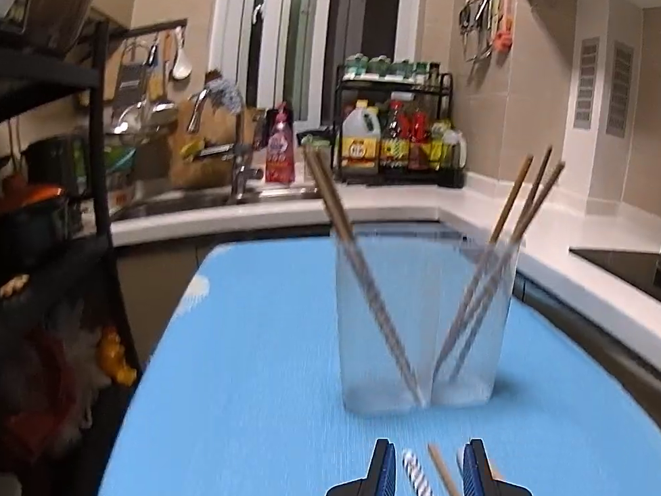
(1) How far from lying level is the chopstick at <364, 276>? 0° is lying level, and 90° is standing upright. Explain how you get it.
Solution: Ends: upper <309, 147>; lower <421, 404>
Axis, lower to upper (right, down, forward): (-0.41, -0.89, -0.20)
Up: (-0.02, -0.96, -0.28)
Result: 67 deg
